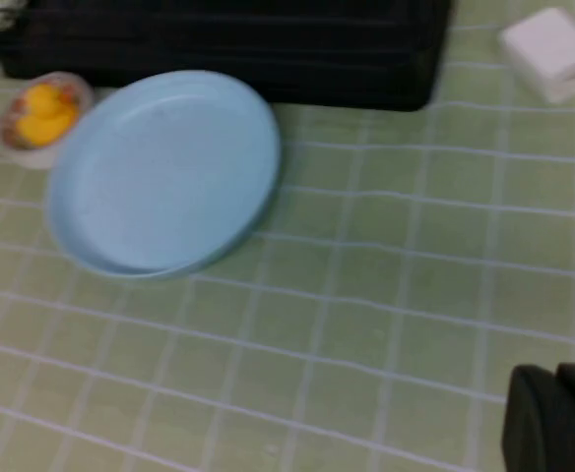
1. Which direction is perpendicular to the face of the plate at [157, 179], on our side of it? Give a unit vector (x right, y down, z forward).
(-0.26, -0.47, -0.85)
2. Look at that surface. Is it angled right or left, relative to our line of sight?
left
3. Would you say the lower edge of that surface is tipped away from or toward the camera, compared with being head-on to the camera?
toward
